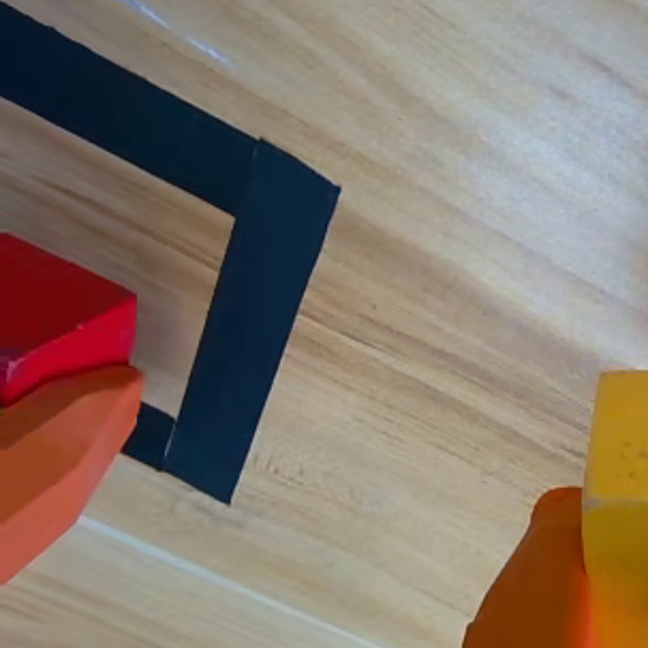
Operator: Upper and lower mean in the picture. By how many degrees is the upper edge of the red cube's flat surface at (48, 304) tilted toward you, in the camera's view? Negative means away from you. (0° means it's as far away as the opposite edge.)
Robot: -56
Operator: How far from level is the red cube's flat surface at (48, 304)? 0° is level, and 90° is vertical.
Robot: 86°
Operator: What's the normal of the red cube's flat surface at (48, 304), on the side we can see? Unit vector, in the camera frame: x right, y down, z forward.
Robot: (0.20, -0.82, -0.54)
